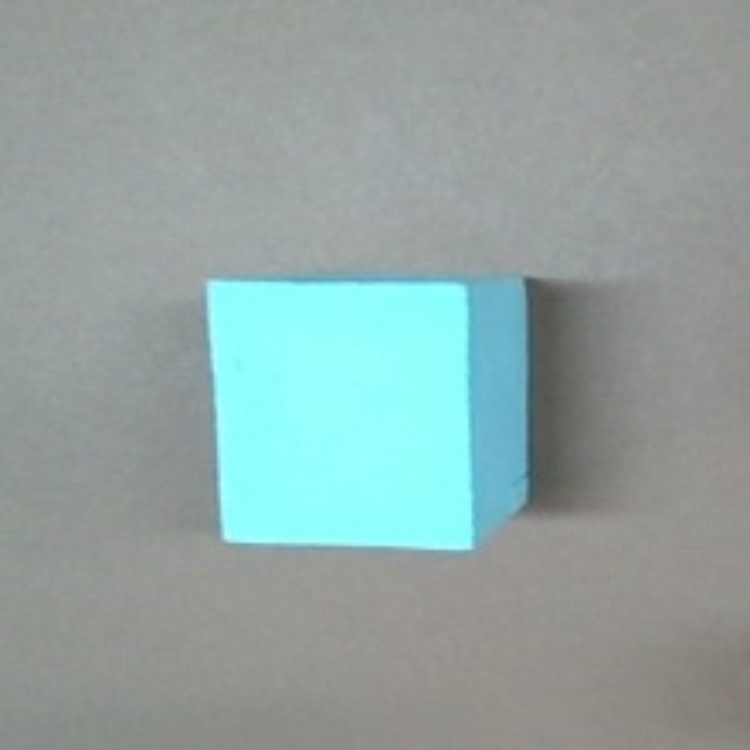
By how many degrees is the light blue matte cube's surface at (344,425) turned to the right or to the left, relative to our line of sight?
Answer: left by 20 deg
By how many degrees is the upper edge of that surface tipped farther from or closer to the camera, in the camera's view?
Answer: closer by 7 deg
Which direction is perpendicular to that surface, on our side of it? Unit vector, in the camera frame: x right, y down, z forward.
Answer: x=-0.33, y=0.08, z=-0.94
